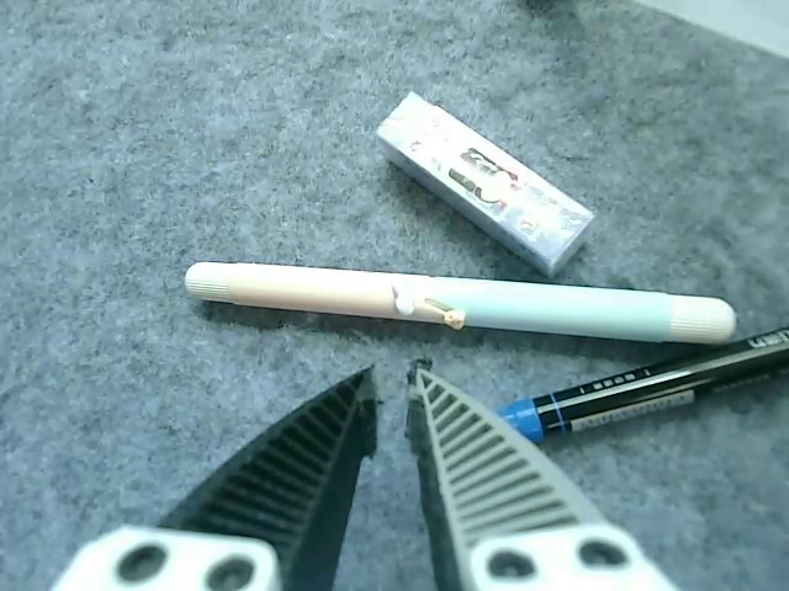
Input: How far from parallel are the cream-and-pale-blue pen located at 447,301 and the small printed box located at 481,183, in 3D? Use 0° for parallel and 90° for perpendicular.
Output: 34 deg.
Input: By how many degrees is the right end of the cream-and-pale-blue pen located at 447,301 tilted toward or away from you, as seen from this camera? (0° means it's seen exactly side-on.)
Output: 9 deg toward.
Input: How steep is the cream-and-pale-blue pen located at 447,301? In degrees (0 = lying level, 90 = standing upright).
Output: 1 deg.
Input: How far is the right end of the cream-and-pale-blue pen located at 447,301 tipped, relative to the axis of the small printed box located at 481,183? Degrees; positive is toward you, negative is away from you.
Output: -5
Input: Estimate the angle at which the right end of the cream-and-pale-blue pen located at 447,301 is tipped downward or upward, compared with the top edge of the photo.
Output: 5 deg down.
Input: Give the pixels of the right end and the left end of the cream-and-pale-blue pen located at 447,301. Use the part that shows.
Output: 735,326 and 185,278
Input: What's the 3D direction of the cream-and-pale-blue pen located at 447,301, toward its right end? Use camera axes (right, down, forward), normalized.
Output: x=0.97, y=0.08, z=-0.23
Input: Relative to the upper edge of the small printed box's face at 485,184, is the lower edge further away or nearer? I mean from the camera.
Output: Nearer.
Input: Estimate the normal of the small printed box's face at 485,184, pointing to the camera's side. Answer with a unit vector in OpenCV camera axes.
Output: x=-0.23, y=-0.18, z=-0.96
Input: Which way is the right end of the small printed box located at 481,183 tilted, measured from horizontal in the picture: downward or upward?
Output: Down.
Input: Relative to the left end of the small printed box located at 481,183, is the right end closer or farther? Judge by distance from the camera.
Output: Closer.
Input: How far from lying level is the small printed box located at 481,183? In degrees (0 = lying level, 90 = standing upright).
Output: 0 deg.
